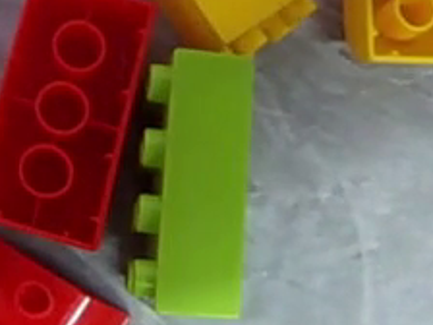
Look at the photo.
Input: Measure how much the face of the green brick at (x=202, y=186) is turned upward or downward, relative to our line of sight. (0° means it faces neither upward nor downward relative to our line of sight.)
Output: Up by 3 degrees.
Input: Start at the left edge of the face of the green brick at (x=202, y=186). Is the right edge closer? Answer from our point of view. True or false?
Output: False.
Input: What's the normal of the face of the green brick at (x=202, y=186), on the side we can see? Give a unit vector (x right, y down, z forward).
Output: [0.20, -0.08, -0.98]
